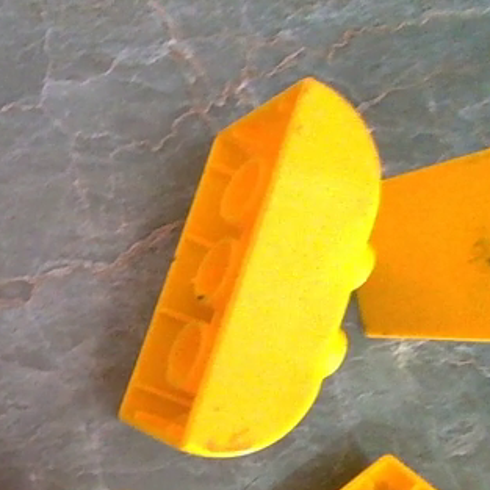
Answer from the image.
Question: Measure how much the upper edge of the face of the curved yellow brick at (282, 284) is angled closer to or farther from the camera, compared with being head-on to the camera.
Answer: farther by 4 deg

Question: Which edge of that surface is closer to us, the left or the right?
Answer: left

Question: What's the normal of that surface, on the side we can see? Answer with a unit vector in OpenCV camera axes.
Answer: [0.47, -0.12, -0.87]

